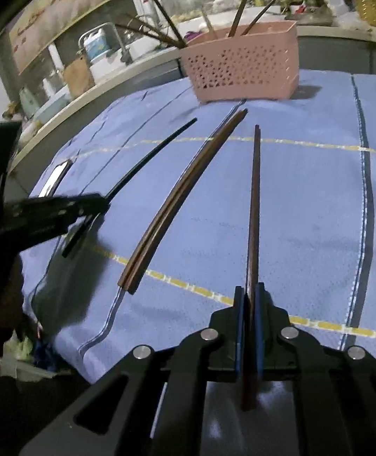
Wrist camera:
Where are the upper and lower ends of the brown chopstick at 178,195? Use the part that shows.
244,108 and 124,290
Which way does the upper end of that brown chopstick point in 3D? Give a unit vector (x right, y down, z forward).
(0.46, -0.82, 0.33)
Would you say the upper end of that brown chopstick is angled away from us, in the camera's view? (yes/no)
Yes
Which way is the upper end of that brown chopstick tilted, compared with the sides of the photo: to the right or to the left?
To the right
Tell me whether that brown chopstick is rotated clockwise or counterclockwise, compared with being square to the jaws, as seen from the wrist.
Clockwise
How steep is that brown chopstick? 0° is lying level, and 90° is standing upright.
0 deg
